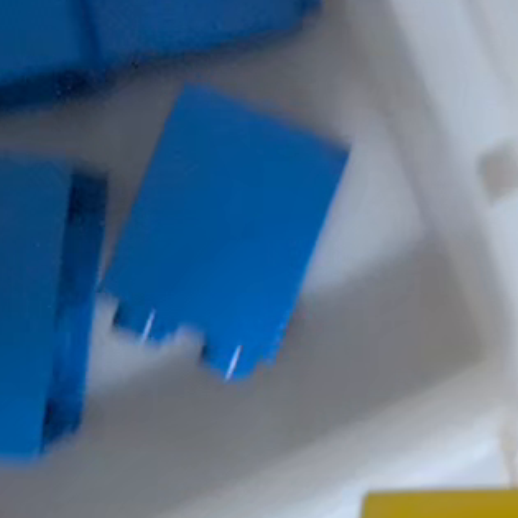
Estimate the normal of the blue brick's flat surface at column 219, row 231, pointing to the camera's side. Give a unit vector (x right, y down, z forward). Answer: (-0.07, 0.00, -1.00)
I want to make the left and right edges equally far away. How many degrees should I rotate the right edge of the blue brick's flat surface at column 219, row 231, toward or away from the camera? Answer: Turn it away from the camera by 6°
